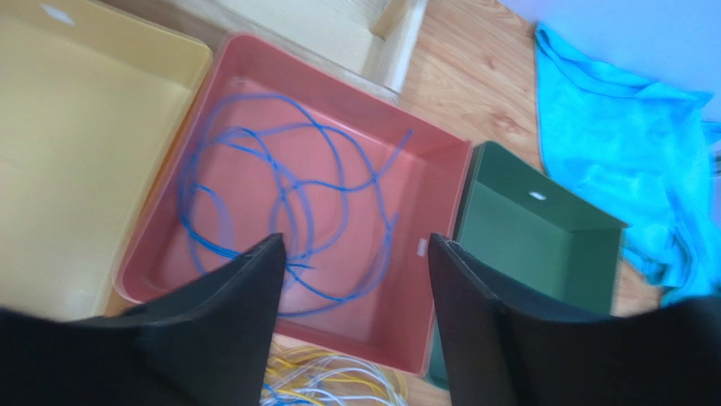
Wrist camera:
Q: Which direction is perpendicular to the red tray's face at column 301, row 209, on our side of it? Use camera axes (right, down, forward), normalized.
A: [0.38, -0.16, -0.91]
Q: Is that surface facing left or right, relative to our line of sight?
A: Right
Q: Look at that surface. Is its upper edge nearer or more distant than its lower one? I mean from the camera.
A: More distant
